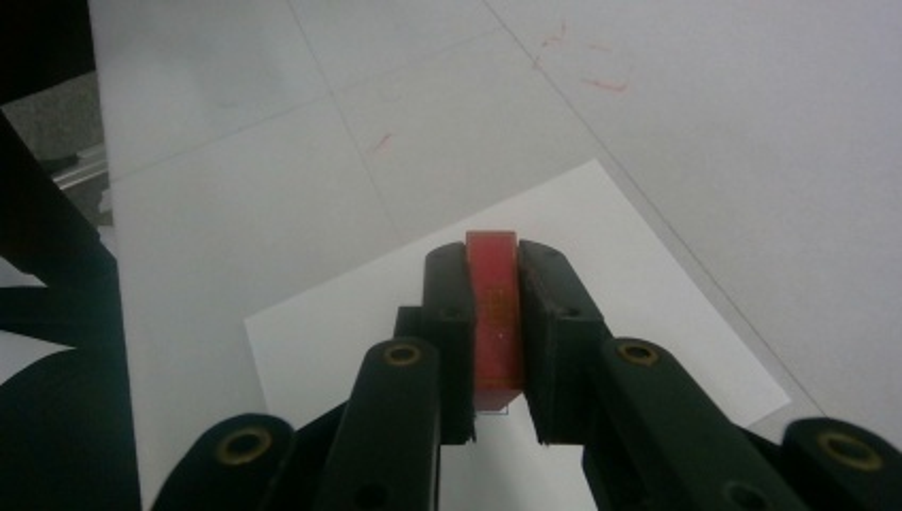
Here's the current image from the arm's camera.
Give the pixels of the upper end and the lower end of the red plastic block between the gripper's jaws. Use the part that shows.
(490, 232) and (501, 409)
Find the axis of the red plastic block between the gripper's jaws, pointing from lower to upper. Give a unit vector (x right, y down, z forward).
(-0.01, -0.87, 0.49)
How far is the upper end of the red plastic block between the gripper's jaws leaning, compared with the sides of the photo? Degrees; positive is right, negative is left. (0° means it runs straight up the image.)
-4
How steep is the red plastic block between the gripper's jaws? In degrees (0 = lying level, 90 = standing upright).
2 degrees
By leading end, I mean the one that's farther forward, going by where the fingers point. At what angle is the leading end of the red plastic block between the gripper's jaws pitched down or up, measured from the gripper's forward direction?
43 degrees up
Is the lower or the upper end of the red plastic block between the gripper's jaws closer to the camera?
lower
